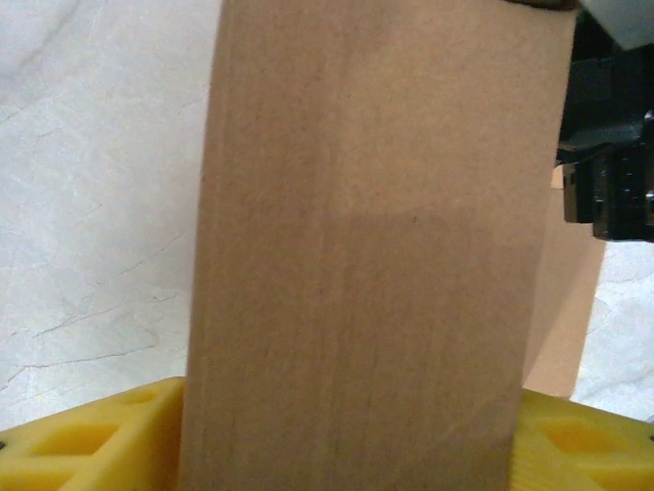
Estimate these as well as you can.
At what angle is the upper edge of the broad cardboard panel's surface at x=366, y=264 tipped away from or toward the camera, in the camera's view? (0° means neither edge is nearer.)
toward the camera by 7°

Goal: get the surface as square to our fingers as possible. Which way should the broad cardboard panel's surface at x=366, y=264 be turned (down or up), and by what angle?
turn it down by 22°

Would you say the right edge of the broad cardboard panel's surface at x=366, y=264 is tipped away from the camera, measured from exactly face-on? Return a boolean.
true

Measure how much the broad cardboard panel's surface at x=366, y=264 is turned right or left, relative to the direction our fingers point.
right by 4°

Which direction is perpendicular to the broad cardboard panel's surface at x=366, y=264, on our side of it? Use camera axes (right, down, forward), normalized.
[0.07, 0.07, -0.99]

